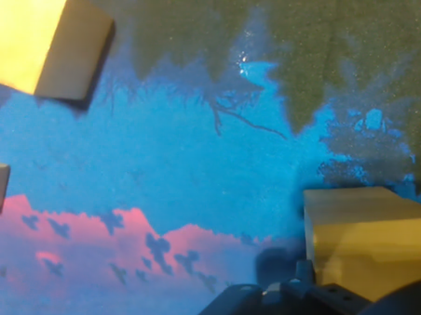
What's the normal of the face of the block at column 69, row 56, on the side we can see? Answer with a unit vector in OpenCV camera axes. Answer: x=0.92, y=0.37, z=-0.11
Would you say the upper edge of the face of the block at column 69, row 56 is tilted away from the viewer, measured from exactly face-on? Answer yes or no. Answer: No.
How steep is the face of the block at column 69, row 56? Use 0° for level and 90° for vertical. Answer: 90 degrees.
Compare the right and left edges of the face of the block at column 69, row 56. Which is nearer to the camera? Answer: Left.
